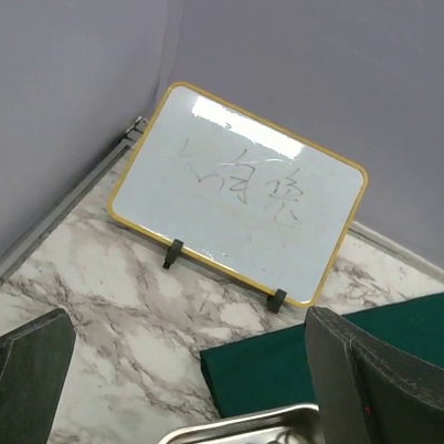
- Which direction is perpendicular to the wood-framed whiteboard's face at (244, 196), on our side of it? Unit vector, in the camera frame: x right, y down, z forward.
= x=0.10, y=-0.23, z=-0.97
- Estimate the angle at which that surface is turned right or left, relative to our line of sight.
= Right by 9°.
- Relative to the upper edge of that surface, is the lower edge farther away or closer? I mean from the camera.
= Closer.
